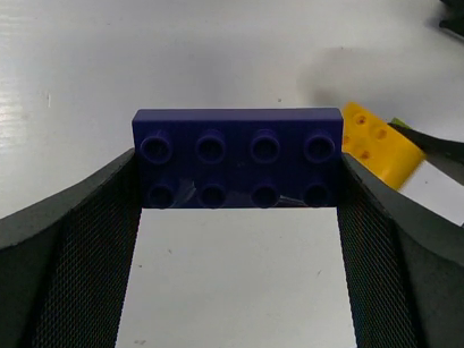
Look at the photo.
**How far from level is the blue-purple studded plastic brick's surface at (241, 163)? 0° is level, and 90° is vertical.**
23 degrees.

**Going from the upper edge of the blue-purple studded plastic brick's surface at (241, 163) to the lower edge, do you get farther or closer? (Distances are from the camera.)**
Farther.

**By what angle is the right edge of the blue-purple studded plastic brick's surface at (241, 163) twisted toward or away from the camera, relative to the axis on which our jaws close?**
Away by 1 degree.

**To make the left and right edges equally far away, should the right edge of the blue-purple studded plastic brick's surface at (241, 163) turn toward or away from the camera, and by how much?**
Turn it away from the camera by 2 degrees.

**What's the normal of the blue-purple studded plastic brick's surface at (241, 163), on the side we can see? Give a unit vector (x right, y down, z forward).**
[-0.05, 0.42, -0.90]

